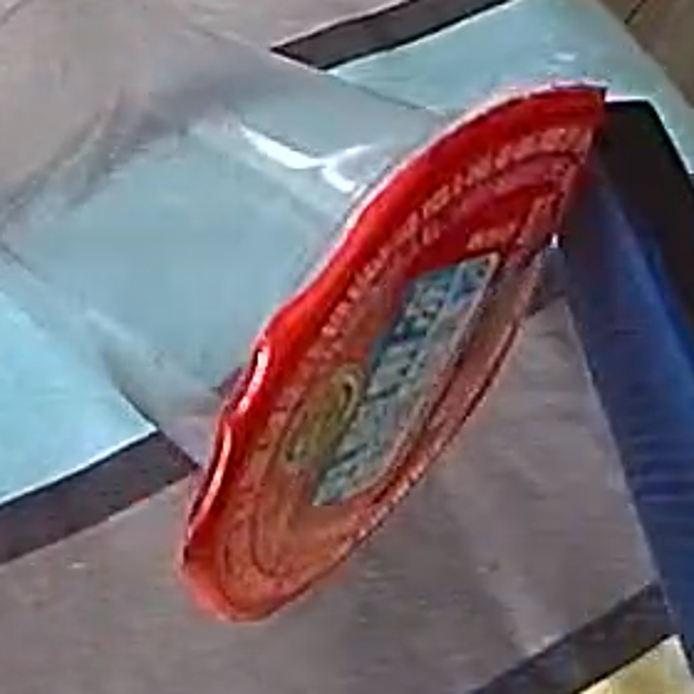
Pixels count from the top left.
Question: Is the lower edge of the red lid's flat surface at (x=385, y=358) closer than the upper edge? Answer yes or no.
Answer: no

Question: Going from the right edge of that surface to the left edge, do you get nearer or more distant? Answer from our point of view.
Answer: nearer

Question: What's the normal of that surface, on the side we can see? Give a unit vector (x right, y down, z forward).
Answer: x=0.73, y=0.55, z=-0.41

